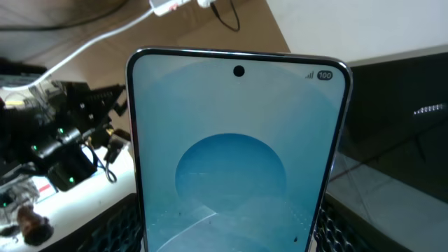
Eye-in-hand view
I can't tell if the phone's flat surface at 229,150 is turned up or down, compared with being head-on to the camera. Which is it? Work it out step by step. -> Normal (right, down, forward): [-0.03, 0.31, -0.95]
Result: down
